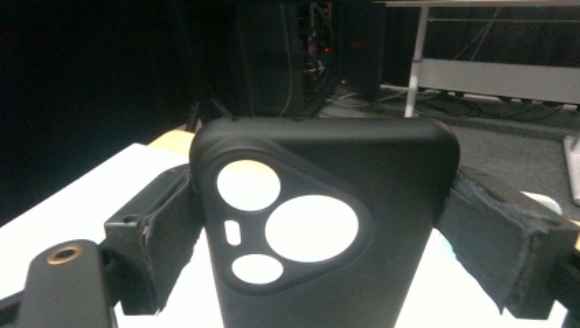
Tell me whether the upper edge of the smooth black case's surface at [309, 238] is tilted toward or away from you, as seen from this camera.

toward me

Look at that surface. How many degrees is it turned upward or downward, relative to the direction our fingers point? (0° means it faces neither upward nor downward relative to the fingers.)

6° downward

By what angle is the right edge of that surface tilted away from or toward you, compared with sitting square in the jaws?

1° away from me

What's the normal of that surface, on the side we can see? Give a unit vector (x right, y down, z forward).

(0.02, 0.40, -0.91)

